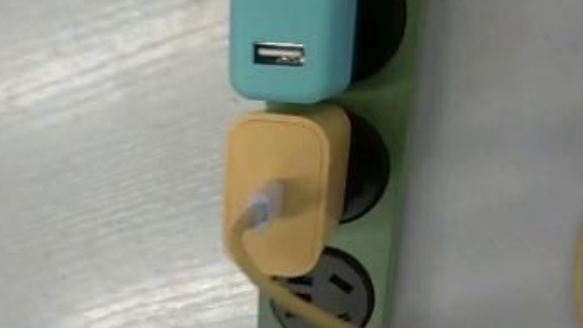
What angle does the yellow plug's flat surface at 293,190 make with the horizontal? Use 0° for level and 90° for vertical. 2 degrees
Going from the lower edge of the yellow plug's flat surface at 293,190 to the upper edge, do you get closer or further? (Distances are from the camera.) closer
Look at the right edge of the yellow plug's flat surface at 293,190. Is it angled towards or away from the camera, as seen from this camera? towards
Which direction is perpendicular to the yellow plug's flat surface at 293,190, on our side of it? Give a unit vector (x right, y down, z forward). x=-0.19, y=0.20, z=-0.96
